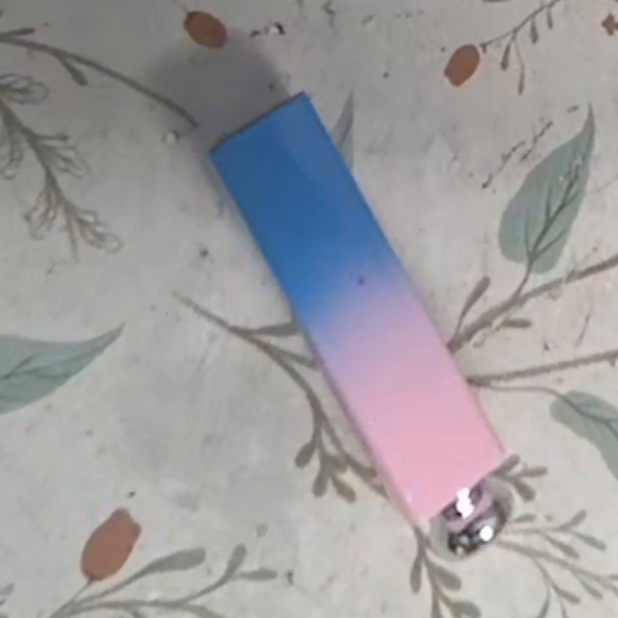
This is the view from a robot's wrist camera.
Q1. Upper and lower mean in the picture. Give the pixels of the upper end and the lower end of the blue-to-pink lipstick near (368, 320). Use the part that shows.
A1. (257, 118) and (487, 537)

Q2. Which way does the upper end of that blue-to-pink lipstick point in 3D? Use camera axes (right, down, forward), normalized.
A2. (-0.51, -0.84, -0.16)

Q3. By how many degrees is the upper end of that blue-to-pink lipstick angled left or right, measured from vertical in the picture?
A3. 29° left

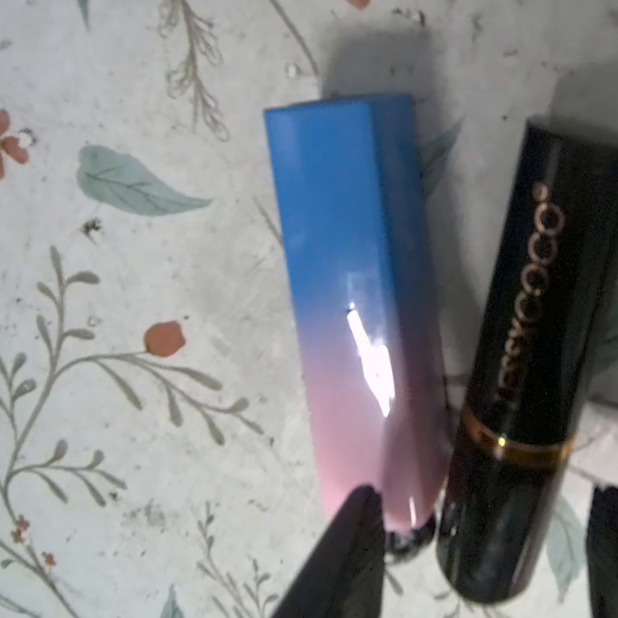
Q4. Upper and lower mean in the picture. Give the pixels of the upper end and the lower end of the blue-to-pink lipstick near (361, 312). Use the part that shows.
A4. (325, 99) and (400, 548)

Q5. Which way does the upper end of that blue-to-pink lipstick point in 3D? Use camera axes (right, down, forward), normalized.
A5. (-0.20, -0.92, -0.33)

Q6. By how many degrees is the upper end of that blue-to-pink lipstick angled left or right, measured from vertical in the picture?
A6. 9° left

